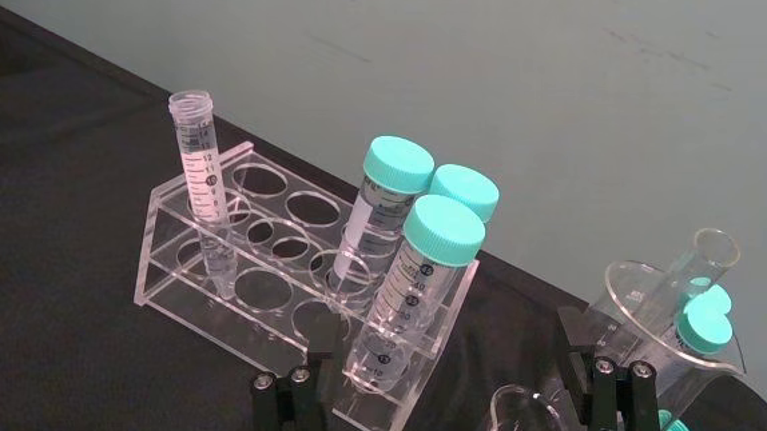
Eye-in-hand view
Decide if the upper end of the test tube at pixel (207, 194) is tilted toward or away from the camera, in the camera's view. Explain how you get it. Ends: upper (187, 90); lower (227, 298)
Axis, lower to upper (right, down, forward): (-0.01, -0.82, -0.58)
Result: Toward.
